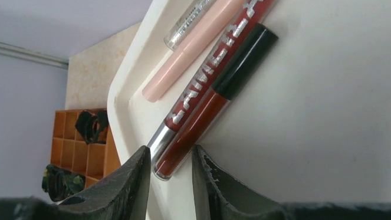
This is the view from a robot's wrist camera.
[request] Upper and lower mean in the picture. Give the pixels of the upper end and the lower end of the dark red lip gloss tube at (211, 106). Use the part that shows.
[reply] (270, 31) and (156, 176)
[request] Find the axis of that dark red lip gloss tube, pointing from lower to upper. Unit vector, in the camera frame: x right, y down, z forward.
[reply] x=0.58, y=-0.76, z=-0.30
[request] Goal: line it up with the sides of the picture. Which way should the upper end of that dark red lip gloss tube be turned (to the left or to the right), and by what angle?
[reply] turn it 38 degrees left
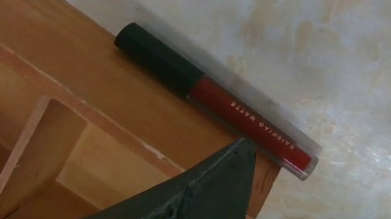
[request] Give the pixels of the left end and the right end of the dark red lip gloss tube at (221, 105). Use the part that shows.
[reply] (120, 32) and (313, 170)
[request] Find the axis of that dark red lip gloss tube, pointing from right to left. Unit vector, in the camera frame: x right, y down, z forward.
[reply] x=-0.79, y=-0.60, z=0.12
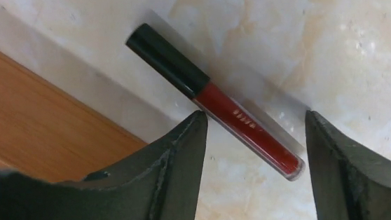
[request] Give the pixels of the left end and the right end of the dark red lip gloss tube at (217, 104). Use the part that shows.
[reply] (134, 31) and (300, 174)
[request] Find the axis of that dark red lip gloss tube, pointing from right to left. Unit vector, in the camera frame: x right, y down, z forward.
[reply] x=-0.75, y=-0.64, z=-0.14
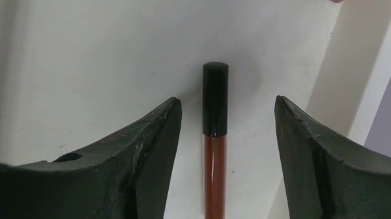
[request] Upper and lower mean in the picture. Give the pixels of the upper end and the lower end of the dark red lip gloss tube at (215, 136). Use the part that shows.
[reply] (216, 62) and (213, 218)
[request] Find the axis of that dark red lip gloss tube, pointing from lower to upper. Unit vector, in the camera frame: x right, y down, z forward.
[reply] x=-0.01, y=-0.92, z=-0.38
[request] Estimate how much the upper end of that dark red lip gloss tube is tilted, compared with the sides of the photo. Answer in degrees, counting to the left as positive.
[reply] -1
